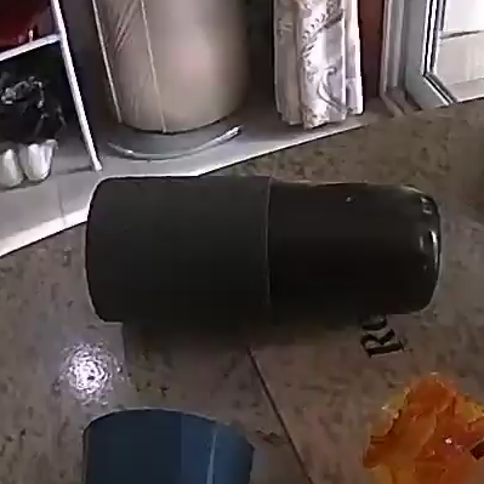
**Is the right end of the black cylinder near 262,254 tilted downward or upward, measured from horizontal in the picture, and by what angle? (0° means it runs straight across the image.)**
Down by 2°.

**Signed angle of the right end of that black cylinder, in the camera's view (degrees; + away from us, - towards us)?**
-1

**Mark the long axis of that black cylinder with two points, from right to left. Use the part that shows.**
439,263 and 85,250

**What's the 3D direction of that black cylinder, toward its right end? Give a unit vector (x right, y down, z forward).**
[1.00, 0.05, -0.05]

